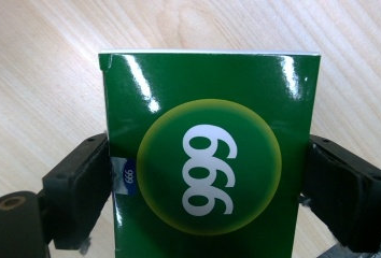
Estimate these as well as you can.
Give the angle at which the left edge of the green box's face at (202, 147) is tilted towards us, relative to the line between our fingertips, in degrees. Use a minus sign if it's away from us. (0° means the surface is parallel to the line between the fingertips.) -3
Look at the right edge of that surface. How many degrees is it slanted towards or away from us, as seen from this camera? away from us by 3 degrees
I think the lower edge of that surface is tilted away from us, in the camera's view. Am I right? yes
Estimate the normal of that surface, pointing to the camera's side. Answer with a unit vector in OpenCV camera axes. x=-0.01, y=0.22, z=-0.98
